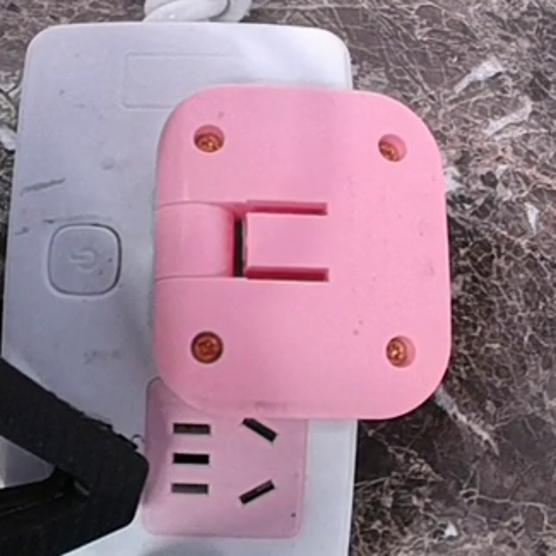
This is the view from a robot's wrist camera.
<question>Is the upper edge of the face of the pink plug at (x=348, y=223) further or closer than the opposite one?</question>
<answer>further</answer>
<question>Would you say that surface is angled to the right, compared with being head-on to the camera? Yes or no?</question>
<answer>yes</answer>
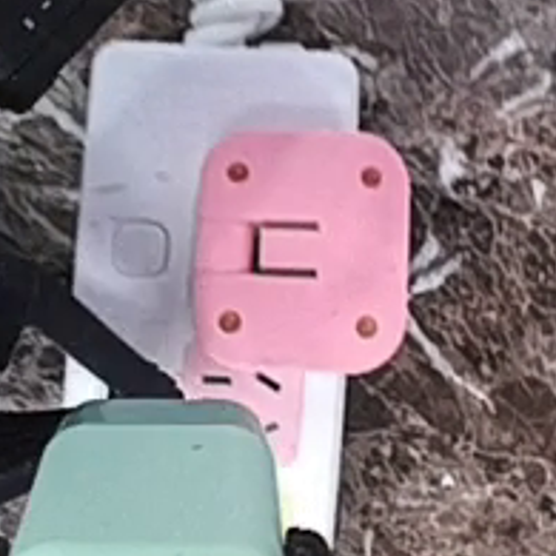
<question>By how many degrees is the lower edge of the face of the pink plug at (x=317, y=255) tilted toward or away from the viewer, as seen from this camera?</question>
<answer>6 deg toward the viewer</answer>
